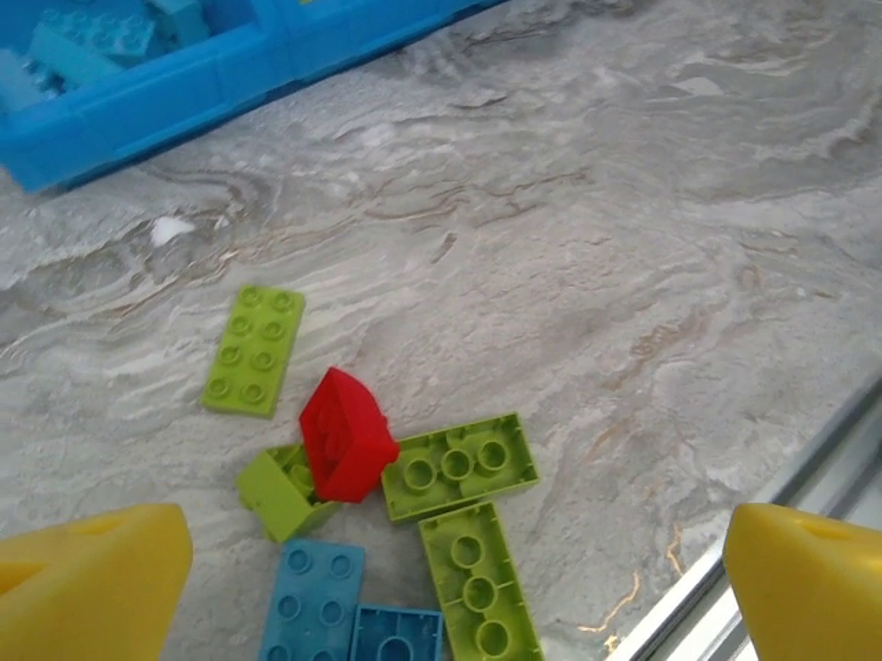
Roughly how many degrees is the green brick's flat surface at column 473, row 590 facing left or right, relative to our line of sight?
right by 7°
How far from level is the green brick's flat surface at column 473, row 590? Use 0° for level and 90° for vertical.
2°
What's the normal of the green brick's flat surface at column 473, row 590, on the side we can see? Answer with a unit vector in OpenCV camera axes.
(0.06, -0.47, -0.88)
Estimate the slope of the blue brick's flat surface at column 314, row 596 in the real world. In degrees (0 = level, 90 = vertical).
2°
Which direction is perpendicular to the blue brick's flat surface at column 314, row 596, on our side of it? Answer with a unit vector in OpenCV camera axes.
(0.06, -0.47, -0.88)
